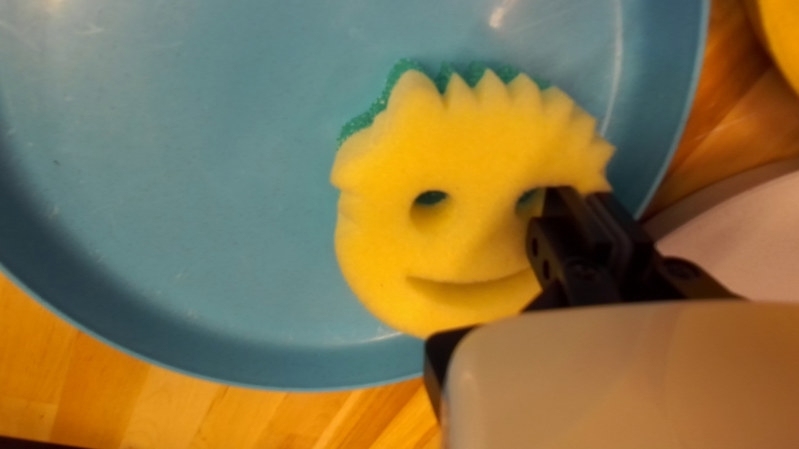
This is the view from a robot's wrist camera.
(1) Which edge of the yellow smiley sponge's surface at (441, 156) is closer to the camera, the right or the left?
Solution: the left edge
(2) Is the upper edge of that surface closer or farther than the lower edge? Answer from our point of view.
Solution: closer
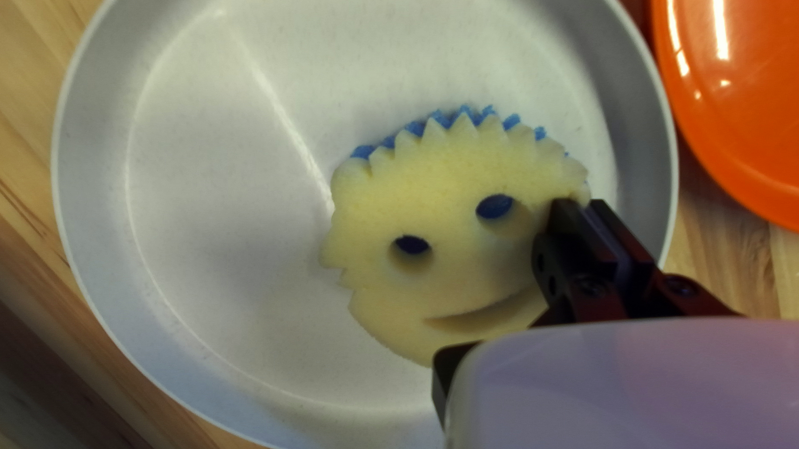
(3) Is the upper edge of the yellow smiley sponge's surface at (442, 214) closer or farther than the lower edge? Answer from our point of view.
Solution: closer
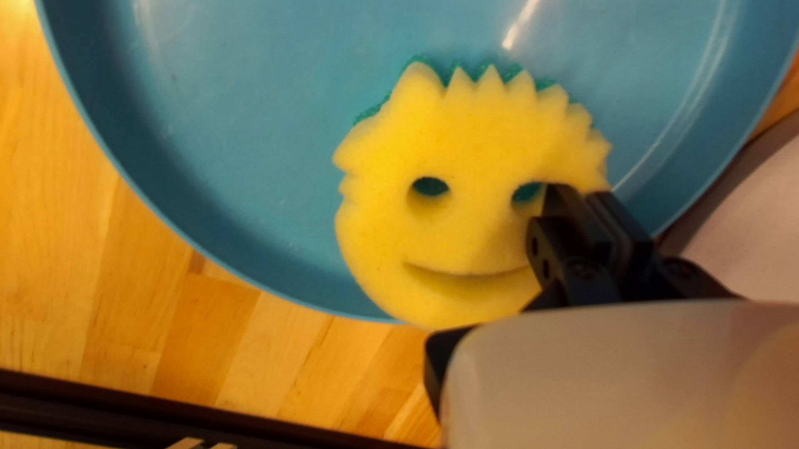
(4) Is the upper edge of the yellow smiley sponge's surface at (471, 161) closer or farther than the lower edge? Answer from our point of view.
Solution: closer
